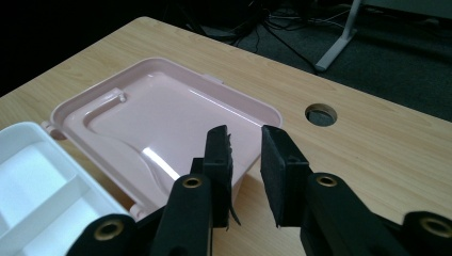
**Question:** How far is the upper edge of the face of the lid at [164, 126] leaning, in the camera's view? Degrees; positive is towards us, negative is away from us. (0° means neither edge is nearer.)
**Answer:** -41

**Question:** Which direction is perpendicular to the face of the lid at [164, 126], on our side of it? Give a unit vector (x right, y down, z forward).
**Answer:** [-0.02, -0.64, -0.77]

